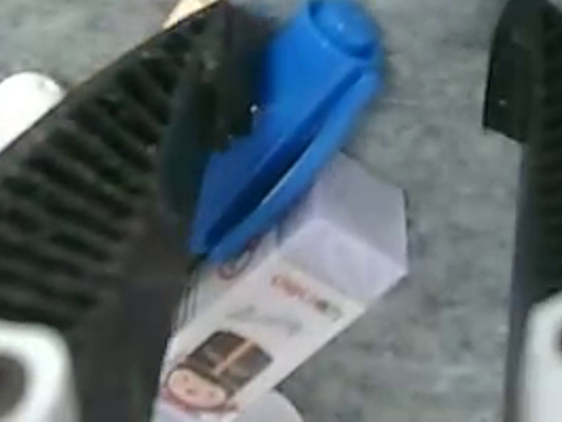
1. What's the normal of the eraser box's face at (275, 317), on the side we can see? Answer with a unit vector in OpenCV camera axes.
x=-0.01, y=0.72, z=-0.70
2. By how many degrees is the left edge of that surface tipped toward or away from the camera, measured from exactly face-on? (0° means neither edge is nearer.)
1 degree away
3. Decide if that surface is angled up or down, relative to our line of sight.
down
